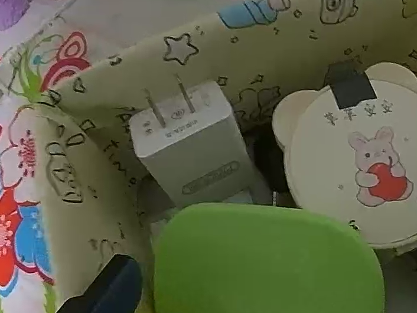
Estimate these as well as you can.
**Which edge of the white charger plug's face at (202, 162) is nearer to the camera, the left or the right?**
left

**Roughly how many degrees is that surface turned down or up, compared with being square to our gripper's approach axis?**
down by 32°

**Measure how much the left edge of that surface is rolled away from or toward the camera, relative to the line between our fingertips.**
toward by 26°

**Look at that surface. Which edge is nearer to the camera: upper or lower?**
upper

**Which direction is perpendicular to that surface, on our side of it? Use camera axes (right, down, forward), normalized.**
(0.30, 0.66, -0.68)

